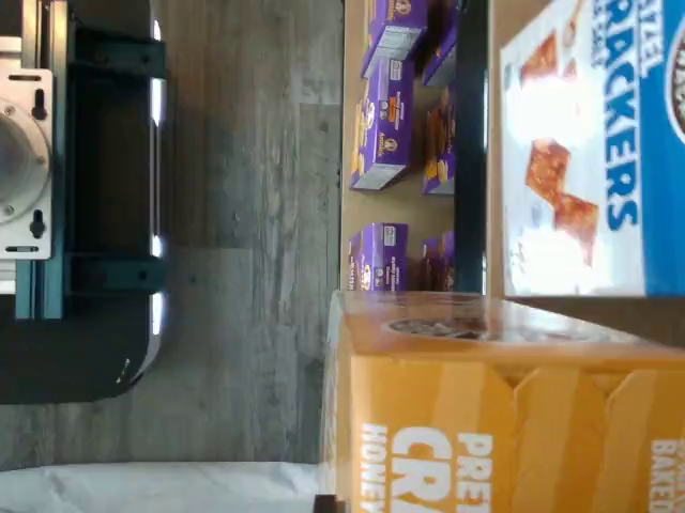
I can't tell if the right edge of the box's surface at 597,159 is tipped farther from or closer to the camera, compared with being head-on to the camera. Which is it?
closer
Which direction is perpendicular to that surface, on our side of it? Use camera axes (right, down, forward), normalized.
(-0.99, 0.00, -0.15)
